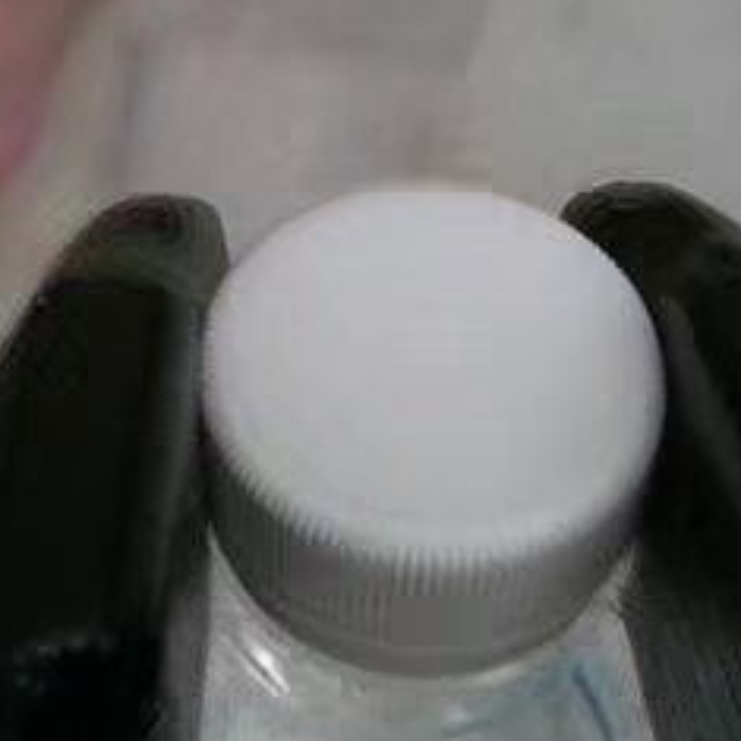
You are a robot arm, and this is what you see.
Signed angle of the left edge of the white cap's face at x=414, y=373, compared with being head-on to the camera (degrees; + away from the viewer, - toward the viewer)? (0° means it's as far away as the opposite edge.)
0

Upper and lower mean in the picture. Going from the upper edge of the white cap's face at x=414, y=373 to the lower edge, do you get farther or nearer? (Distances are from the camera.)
nearer

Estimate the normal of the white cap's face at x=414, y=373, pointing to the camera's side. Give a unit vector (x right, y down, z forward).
[-0.03, -0.63, -0.78]

